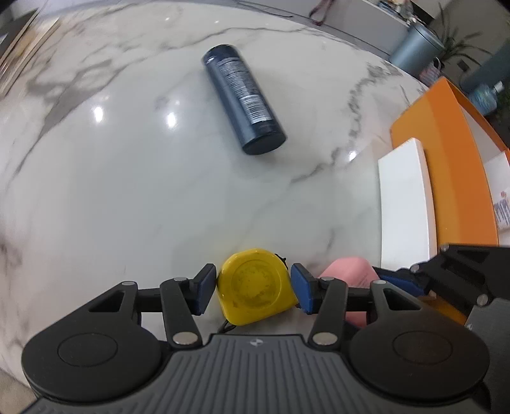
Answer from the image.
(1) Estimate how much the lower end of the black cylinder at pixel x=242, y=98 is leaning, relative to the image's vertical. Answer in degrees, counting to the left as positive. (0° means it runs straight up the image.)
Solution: -28
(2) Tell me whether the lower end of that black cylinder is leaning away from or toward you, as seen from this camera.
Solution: toward
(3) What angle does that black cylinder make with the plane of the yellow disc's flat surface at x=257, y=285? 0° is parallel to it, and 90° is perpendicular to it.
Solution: 3°
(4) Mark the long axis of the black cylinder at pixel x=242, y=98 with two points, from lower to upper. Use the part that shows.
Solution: x=269, y=151 and x=214, y=46
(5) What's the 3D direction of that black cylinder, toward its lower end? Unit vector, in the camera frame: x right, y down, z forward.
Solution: (0.37, 0.90, -0.24)
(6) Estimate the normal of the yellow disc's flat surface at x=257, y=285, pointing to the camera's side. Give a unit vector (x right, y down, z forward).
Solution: (0.00, -0.20, -0.98)
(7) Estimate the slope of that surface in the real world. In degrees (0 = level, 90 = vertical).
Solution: 15°
